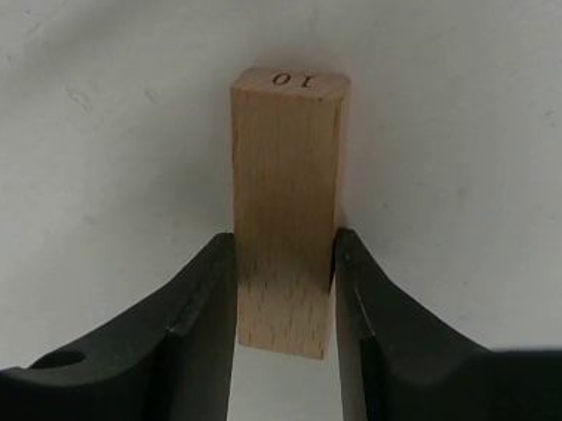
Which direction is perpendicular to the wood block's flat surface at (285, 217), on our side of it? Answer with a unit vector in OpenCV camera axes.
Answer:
[-0.24, 0.51, -0.82]
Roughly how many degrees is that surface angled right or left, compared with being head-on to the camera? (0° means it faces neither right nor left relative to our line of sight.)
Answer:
16 degrees left
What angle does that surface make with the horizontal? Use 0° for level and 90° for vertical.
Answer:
1 degree
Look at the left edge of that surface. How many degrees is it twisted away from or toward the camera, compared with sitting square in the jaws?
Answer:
12 degrees away
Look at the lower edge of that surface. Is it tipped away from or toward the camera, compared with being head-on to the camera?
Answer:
Away
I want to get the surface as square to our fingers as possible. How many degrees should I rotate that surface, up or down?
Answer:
Turn it 23 degrees down
